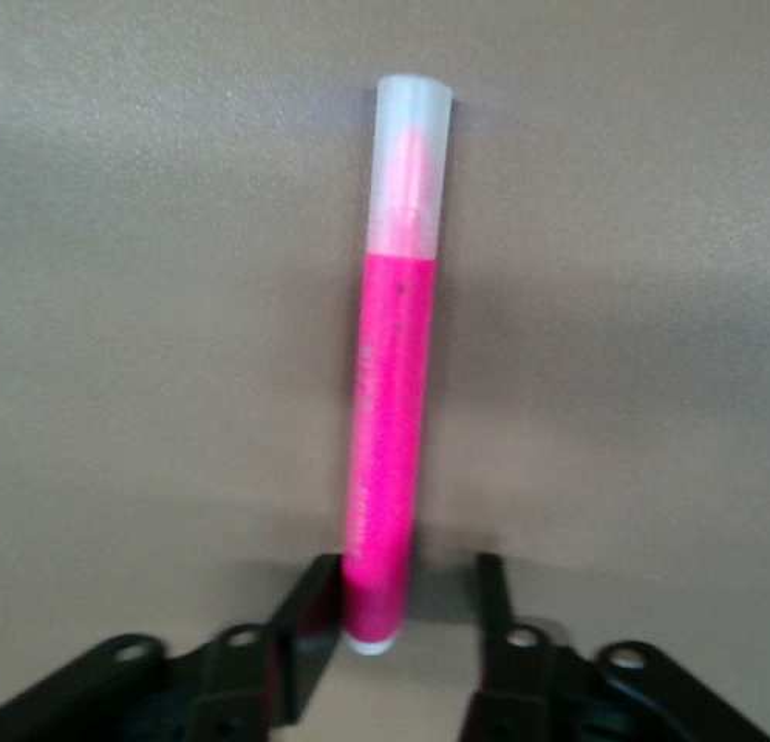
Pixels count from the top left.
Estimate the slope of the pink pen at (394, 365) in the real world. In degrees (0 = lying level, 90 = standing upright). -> 0°
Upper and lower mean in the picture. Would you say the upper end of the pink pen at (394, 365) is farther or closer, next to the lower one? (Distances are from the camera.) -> closer
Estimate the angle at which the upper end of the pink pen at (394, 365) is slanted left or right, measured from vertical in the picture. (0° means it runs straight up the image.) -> 5° right
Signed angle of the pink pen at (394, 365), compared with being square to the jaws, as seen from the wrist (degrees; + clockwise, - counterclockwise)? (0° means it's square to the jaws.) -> 7
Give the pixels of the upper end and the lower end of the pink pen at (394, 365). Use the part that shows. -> (421, 76) and (367, 653)
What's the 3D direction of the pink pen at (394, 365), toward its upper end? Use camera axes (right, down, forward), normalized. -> x=0.09, y=-0.97, z=-0.23
